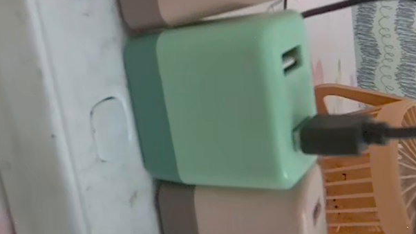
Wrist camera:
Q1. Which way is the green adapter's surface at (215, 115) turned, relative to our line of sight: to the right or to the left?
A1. left

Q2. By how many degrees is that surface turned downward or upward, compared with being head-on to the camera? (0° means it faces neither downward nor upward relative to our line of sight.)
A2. down by 20°

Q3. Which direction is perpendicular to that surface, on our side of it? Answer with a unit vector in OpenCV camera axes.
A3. x=-0.45, y=0.32, z=-0.84

